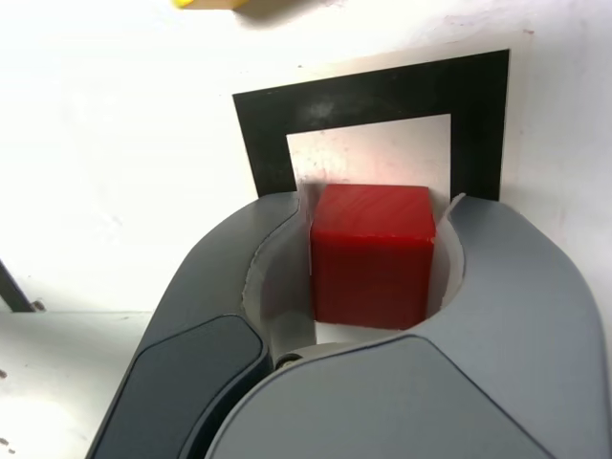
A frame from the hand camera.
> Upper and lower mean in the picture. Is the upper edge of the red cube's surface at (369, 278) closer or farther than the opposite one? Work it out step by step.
Normal (right, down, forward): (-0.21, 0.43, -0.88)
Result: Closer.
